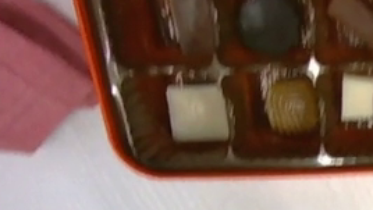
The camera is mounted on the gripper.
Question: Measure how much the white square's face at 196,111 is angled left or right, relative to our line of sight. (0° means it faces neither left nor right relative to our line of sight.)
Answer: 12° left

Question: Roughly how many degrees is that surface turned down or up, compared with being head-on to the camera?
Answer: 9° down

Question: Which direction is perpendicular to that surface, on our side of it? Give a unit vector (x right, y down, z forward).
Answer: (-0.21, 0.15, -0.97)

